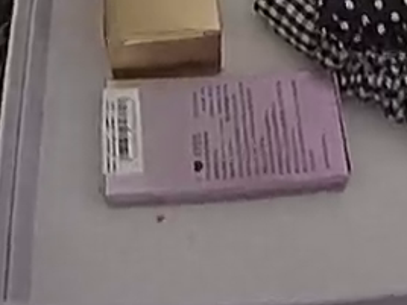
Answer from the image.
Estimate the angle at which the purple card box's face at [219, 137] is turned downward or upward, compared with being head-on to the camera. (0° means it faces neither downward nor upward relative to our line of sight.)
25° up
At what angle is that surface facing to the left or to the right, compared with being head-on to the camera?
1° right
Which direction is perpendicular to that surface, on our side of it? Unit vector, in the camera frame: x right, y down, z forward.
[0.00, -0.41, -0.91]
